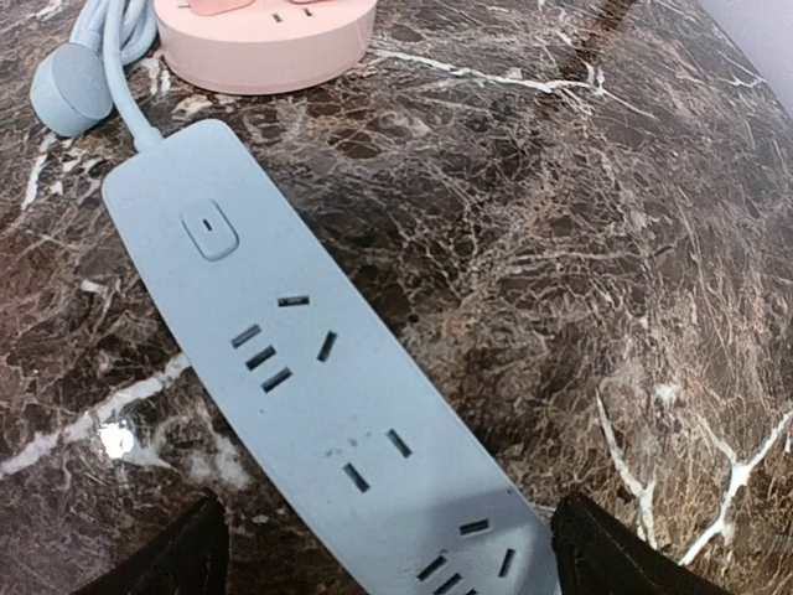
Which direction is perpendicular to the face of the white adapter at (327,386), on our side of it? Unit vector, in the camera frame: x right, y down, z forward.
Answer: (0.19, -0.34, -0.92)
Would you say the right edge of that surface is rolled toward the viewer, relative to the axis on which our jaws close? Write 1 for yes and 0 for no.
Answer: 0
